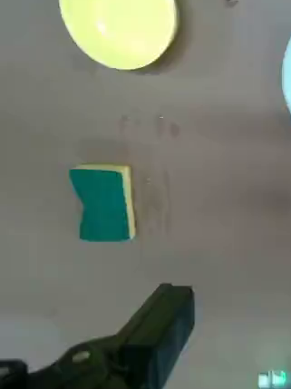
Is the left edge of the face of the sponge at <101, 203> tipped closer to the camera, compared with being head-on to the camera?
No.

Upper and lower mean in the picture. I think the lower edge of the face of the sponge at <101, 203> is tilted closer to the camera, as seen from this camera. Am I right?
No.

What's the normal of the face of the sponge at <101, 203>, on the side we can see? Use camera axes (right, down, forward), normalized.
[-0.36, 0.39, -0.85]

